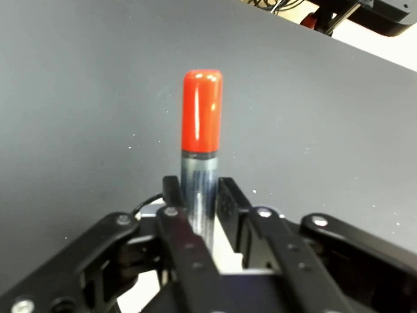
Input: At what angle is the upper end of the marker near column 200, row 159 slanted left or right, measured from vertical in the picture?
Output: 1° right
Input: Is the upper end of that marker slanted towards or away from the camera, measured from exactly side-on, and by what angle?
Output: 13° towards
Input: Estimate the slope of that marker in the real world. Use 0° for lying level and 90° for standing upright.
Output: 30°
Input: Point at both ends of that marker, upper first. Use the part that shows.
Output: column 201, row 69 and column 199, row 249
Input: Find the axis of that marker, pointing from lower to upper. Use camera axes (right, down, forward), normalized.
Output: x=0.01, y=-0.98, z=-0.21
